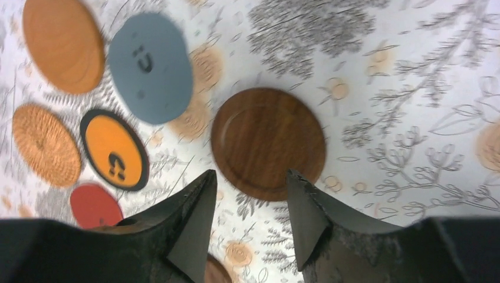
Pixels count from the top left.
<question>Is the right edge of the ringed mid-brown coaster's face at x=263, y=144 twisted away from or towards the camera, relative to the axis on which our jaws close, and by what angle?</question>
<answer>20° towards</answer>
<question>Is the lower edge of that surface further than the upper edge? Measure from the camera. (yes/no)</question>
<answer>yes</answer>
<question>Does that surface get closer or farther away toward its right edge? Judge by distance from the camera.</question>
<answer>closer</answer>
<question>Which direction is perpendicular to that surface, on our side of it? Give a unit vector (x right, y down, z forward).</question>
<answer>x=-0.35, y=0.33, z=-0.88</answer>
